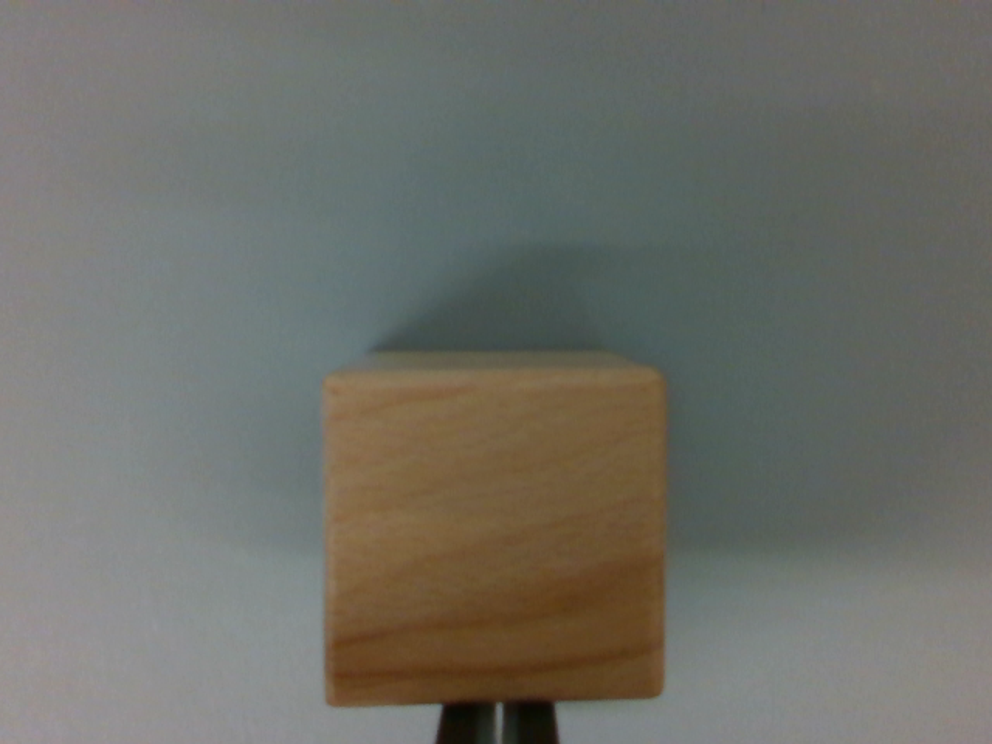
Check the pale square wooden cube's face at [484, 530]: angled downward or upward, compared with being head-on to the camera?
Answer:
downward
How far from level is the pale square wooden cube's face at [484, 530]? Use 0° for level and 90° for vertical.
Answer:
1 degree
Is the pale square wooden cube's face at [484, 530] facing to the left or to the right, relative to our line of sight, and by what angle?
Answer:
0 degrees
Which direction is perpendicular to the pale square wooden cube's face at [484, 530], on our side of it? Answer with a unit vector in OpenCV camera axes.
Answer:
[0.01, 0.08, -1.00]
